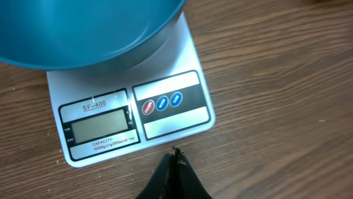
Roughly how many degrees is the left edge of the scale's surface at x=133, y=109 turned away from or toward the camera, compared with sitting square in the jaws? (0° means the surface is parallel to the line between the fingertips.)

3° toward

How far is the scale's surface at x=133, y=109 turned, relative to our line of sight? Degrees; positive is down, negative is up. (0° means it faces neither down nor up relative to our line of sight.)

-2

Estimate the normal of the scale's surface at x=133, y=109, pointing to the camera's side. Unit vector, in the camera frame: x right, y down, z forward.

x=0.06, y=-0.09, z=-0.99

